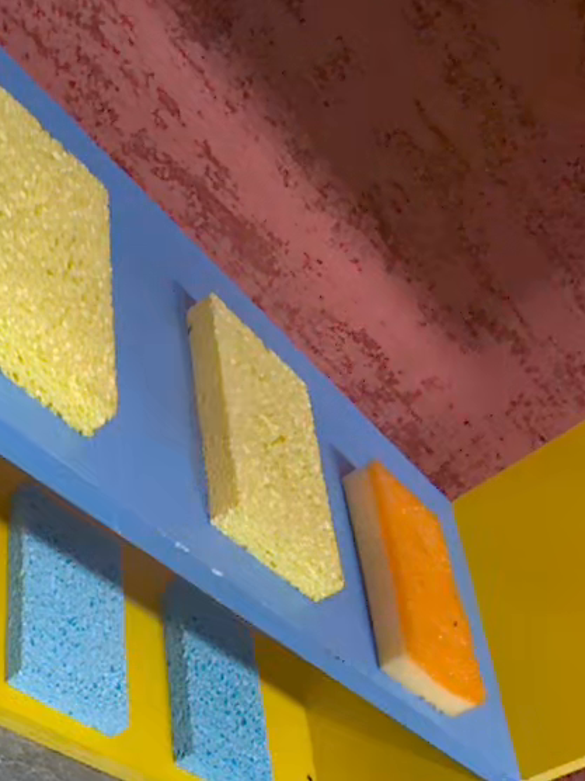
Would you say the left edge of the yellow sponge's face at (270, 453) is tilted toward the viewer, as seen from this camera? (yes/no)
yes
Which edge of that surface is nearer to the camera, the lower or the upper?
lower
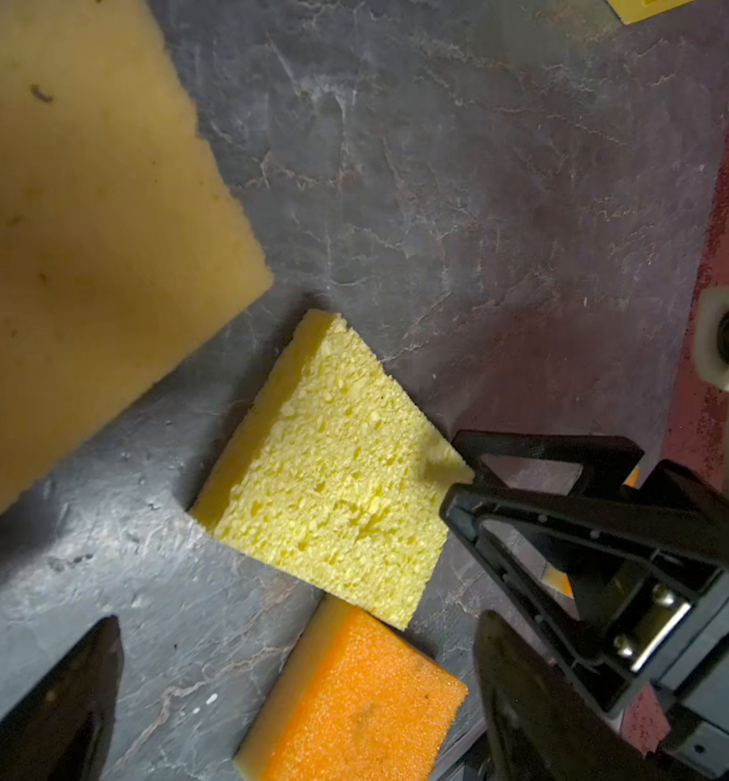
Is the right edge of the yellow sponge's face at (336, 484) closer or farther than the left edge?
farther
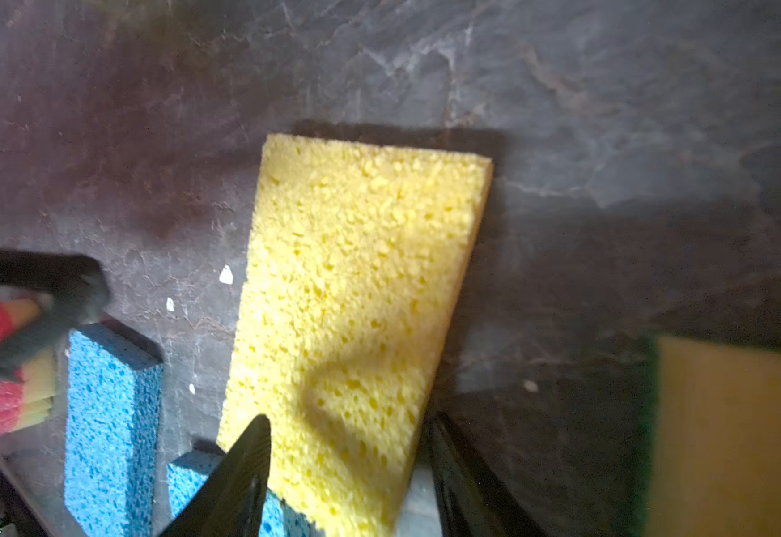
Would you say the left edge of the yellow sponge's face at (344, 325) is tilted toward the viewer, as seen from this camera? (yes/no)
no
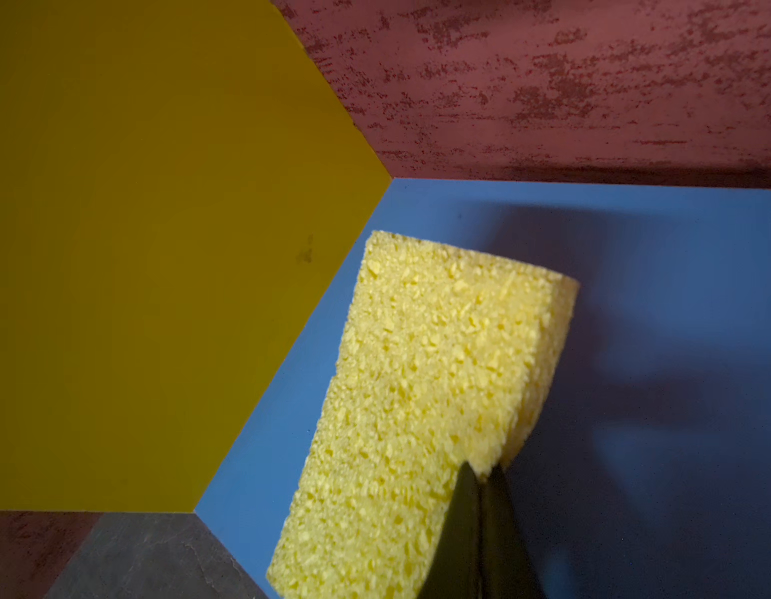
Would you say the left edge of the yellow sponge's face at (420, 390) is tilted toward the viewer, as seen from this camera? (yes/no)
no
